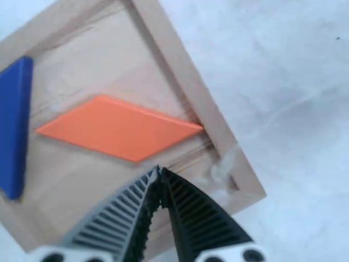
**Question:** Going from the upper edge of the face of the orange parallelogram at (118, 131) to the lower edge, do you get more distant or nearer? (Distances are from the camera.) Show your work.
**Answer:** Normal (right, down, forward): (-0.03, 0.21, -0.98)
Result: more distant

